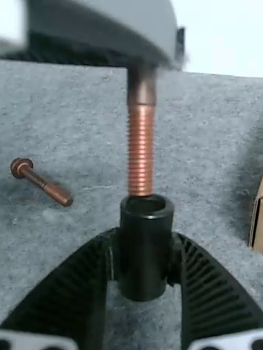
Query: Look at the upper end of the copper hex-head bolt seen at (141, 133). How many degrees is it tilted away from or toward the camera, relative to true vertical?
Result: Away from the camera by 17°.
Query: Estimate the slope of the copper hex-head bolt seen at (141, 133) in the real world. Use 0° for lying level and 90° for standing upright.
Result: 72°.
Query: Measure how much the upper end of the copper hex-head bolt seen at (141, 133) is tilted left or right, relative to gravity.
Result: Right by 7°.
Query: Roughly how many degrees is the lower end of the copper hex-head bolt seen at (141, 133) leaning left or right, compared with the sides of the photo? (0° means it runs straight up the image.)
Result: Right by 1°.
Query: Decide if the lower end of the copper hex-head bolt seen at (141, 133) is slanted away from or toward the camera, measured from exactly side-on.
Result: Away from the camera.
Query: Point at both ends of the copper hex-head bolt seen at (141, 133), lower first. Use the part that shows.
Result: (142, 195) and (140, 67)
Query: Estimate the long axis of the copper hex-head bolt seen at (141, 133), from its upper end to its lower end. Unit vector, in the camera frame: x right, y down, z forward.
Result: (0.02, 0.93, 0.37)
